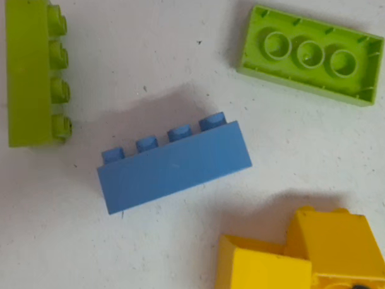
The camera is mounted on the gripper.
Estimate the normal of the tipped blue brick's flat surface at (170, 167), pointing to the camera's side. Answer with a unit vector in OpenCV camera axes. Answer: [0.14, 0.01, -0.99]
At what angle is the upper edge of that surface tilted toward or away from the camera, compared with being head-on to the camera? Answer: 4° toward the camera.
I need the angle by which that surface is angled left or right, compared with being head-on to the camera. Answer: 5° right.
